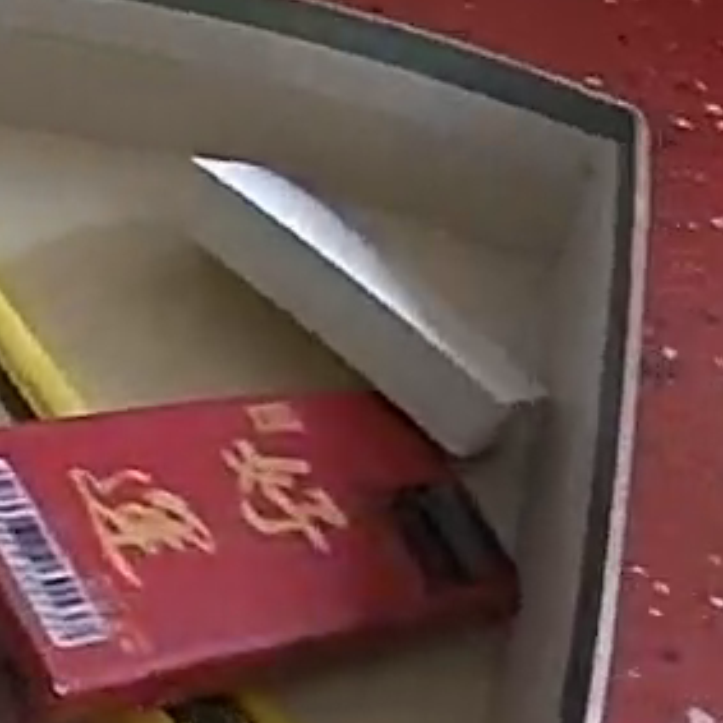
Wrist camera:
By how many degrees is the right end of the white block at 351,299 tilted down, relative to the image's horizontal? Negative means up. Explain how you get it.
Ends: right 510,439; left 184,168
Result: 40
